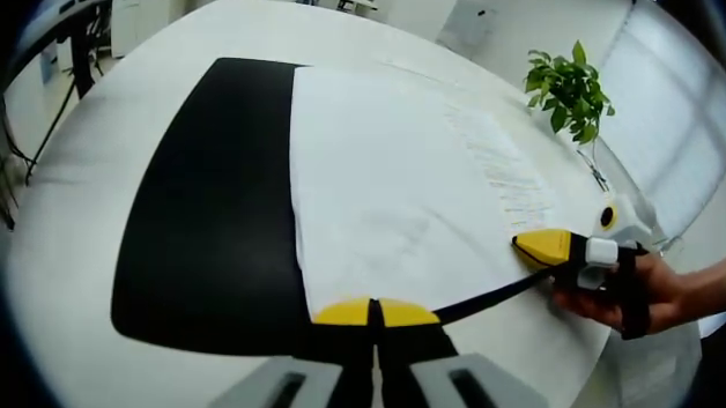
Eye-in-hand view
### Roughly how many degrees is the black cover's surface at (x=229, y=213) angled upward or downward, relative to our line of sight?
Up by 34°

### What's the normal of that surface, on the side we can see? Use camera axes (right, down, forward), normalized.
[0.32, -0.60, -0.73]

